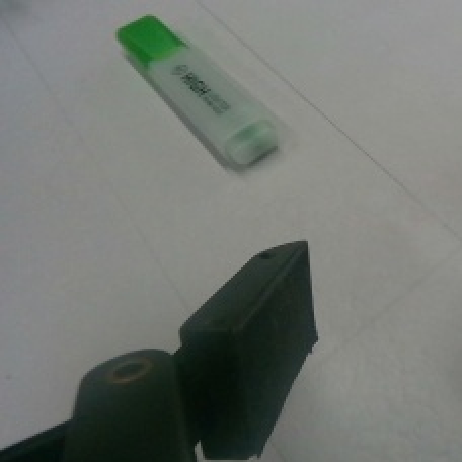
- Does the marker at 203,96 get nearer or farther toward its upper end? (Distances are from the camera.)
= farther
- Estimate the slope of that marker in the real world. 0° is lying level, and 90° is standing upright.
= 0 degrees
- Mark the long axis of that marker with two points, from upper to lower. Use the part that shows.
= 129,21 and 264,157
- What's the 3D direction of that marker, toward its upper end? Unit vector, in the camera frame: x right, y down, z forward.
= [-0.47, -0.61, 0.64]
